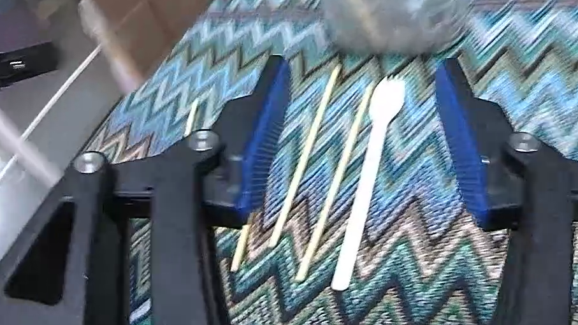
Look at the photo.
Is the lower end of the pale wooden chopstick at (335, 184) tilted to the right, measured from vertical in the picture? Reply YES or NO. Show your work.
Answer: Ends: lower (299, 281); upper (370, 84)
Result: NO
